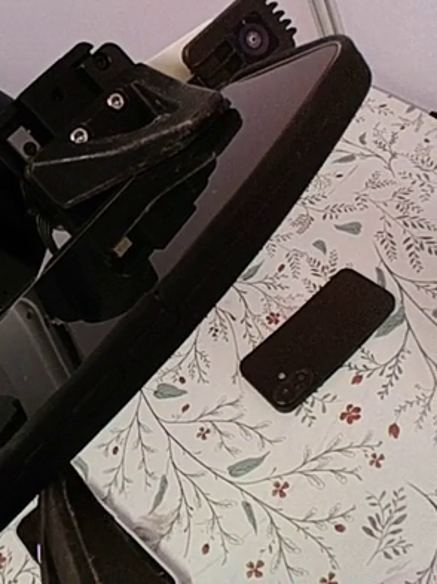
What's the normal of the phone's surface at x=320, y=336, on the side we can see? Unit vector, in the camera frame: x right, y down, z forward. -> x=-0.25, y=-0.65, z=-0.72
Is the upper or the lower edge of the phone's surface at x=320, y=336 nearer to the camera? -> The lower edge
